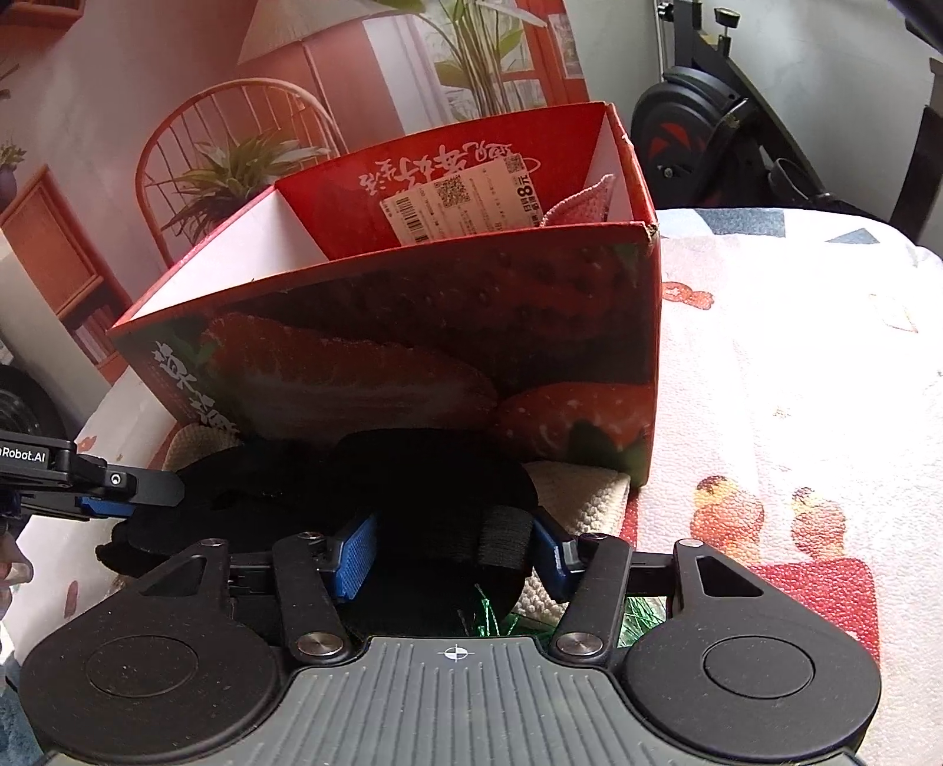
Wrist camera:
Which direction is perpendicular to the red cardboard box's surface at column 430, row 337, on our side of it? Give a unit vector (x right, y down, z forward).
(-0.23, 0.71, -0.67)
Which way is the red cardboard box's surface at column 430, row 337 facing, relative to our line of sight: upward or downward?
Down.
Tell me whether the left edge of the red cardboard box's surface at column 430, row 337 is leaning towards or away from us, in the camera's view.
Away.
